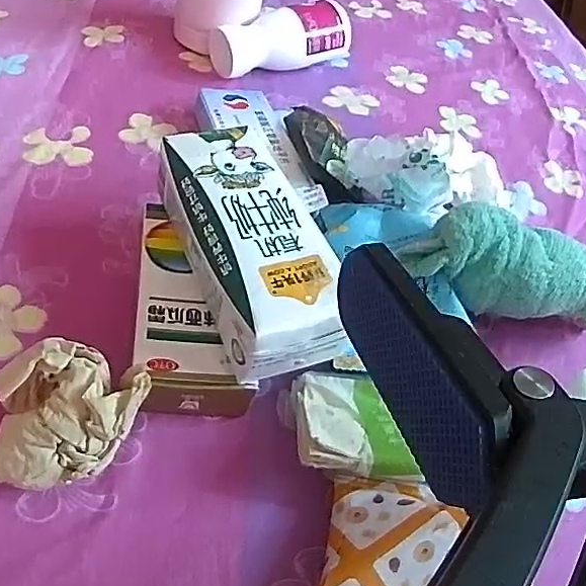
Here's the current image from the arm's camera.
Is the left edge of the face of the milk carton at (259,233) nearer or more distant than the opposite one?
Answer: Nearer.
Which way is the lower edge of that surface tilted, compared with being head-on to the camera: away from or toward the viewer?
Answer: Toward the viewer.
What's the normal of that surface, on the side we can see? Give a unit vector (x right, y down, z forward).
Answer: [0.22, -0.62, -0.75]
